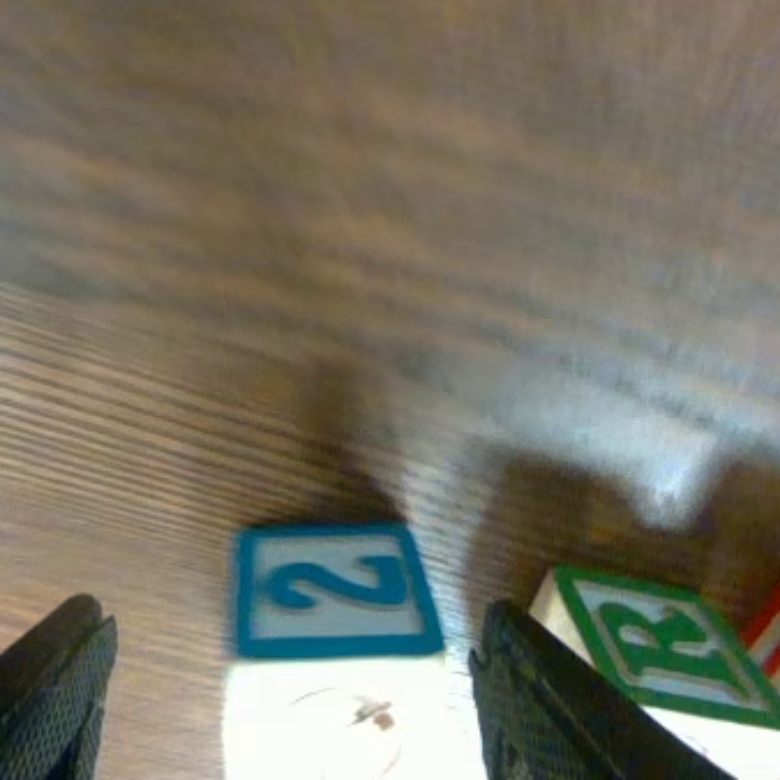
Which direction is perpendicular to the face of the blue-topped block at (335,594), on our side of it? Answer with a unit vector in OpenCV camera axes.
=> (0.07, -0.86, -0.50)
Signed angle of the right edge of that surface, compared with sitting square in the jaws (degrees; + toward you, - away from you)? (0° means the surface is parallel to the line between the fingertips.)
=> 0
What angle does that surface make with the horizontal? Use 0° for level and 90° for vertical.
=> 84 deg.
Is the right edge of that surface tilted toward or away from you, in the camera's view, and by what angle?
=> Away from me by 3 deg.
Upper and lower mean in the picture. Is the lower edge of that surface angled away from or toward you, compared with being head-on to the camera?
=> Toward me.
